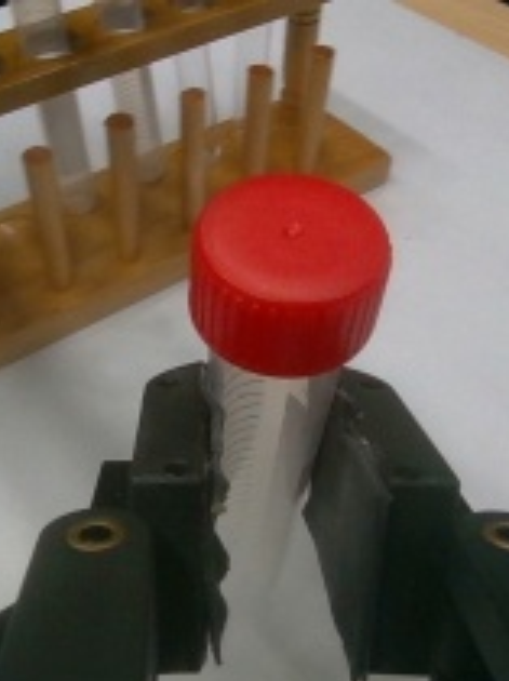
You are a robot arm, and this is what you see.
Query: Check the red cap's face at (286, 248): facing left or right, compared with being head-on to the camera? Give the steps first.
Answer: Normal (right, down, forward): x=0.10, y=-0.62, z=-0.77
Result: right
